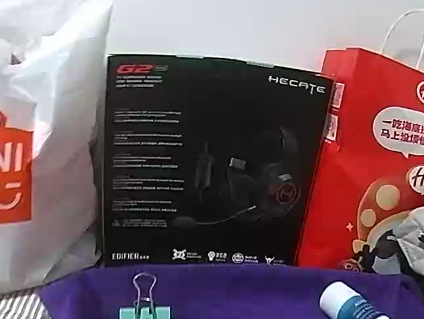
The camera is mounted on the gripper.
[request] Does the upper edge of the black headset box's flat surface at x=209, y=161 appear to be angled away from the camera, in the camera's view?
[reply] No.
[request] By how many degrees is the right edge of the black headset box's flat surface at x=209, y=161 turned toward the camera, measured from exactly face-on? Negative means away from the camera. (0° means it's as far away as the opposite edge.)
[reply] -5
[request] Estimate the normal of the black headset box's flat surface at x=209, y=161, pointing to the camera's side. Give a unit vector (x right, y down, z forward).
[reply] [0.09, 0.18, -0.98]
